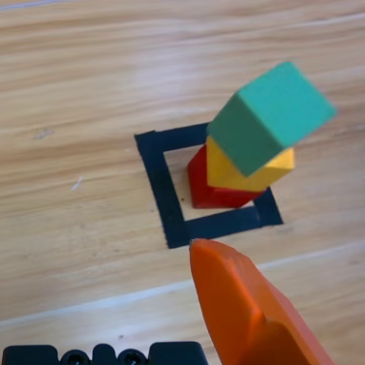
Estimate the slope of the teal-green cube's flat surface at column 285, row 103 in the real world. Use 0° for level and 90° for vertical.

5 degrees.

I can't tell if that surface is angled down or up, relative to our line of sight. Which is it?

Up.

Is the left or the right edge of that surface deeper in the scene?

The right edge.

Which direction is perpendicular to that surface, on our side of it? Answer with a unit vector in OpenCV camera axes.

[0.28, -0.34, -0.90]

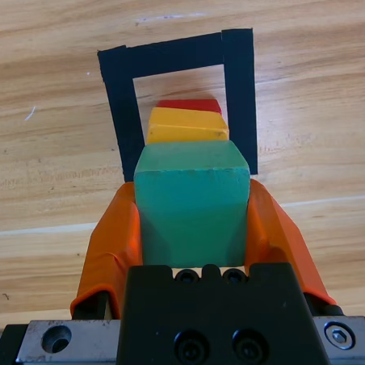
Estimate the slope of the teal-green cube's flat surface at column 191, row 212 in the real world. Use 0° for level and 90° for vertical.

4 degrees.

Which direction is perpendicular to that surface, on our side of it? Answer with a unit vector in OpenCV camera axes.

[0.00, 0.35, -0.94]

